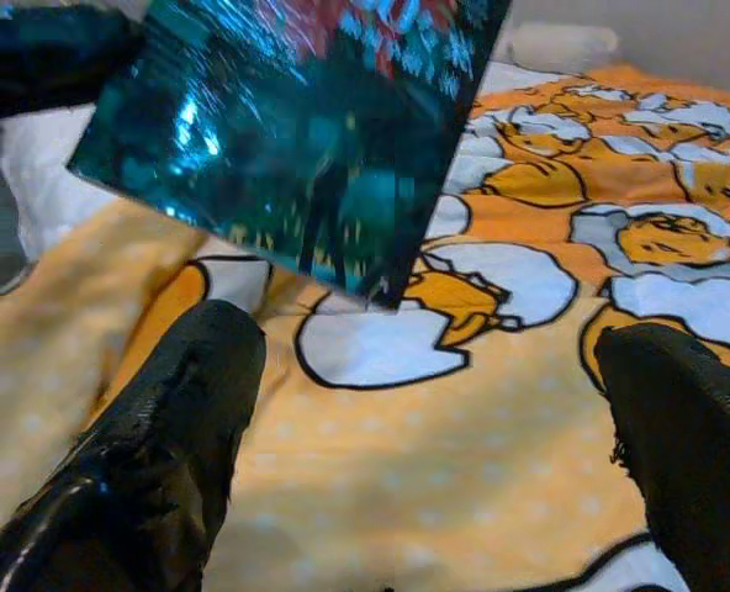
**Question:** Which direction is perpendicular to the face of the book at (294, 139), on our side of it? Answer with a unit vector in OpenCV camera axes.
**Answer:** (0.24, -0.04, -0.97)

